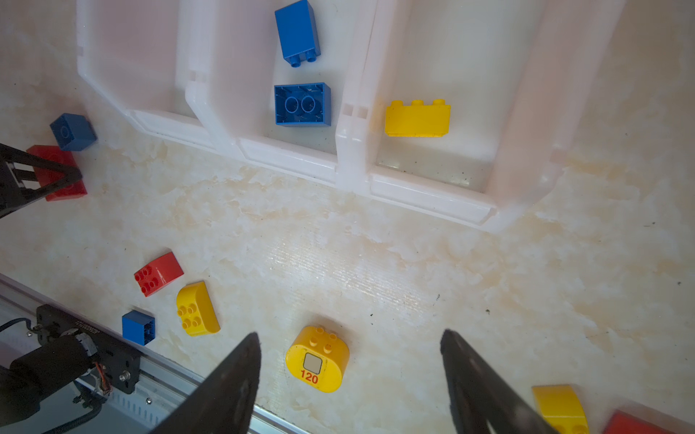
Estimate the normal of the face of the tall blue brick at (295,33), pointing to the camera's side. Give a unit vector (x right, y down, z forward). x=-0.23, y=0.19, z=-0.95
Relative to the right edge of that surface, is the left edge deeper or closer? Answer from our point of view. Deeper
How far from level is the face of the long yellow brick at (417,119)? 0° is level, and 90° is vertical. 1°
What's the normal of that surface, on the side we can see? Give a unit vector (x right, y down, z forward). x=-0.24, y=0.19, z=-0.95
